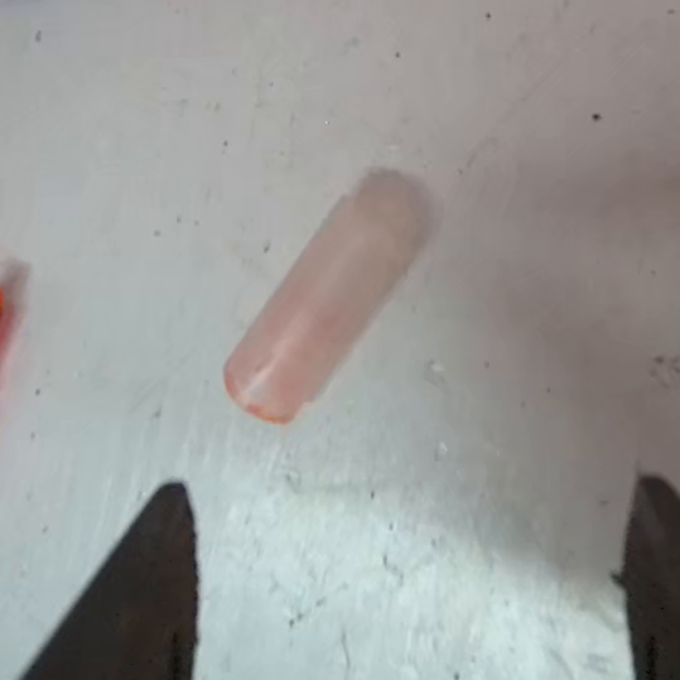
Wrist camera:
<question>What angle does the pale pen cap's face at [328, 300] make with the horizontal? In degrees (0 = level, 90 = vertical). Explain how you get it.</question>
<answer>Normal (right, down, forward): [-0.36, 0.16, -0.92]
Up: [-0.37, 0.16, -0.92]
Result: 0°</answer>
